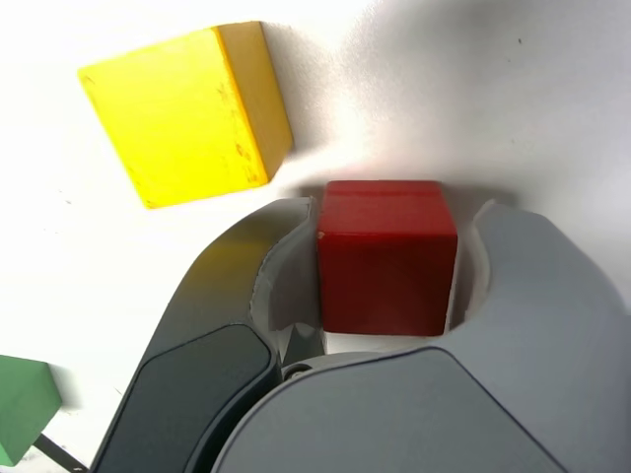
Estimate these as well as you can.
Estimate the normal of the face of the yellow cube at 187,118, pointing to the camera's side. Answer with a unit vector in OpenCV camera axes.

x=-0.11, y=0.49, z=-0.87

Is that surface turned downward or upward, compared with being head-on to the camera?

down

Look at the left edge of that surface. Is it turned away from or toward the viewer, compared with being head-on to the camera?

away

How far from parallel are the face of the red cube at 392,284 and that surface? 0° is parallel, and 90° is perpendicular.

2 deg

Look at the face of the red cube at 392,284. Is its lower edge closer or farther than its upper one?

farther

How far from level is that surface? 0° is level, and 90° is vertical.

3 deg

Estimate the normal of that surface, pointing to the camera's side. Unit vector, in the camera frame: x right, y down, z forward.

x=-0.08, y=0.48, z=-0.87

